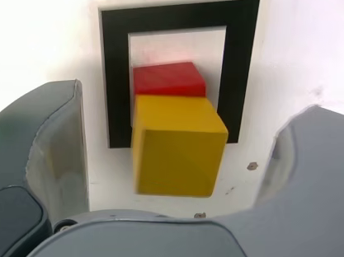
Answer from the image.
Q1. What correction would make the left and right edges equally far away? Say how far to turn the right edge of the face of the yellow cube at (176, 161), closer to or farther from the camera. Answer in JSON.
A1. {"turn": "closer", "degrees": 12}

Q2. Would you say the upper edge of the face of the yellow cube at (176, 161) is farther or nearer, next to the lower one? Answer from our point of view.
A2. nearer

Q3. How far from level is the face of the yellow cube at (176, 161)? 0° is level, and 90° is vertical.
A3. 0°

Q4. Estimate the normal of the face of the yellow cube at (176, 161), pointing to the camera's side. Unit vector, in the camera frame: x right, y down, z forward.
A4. (0.16, 0.51, -0.85)

